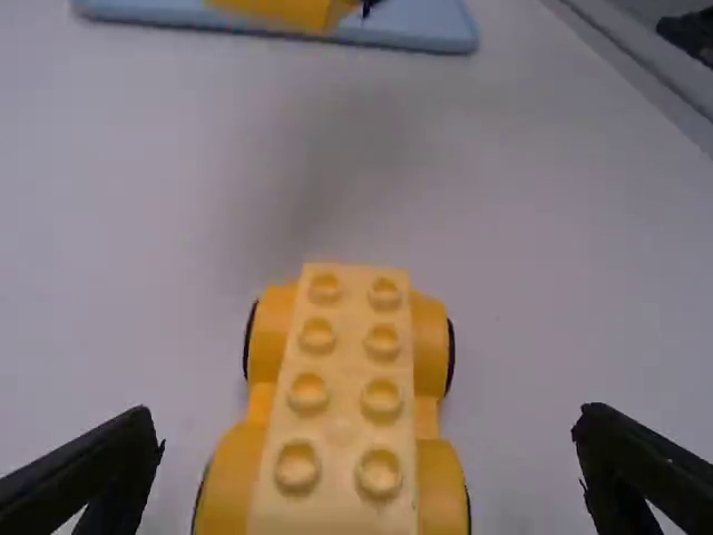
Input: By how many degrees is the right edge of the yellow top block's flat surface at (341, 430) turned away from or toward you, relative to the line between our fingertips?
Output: Away by 5°
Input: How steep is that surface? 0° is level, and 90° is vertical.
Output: 1°
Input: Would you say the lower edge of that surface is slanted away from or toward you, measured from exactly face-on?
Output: Toward
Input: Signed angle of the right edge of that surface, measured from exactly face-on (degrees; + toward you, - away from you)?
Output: -2
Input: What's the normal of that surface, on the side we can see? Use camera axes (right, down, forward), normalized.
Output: x=0.07, y=-0.71, z=-0.70
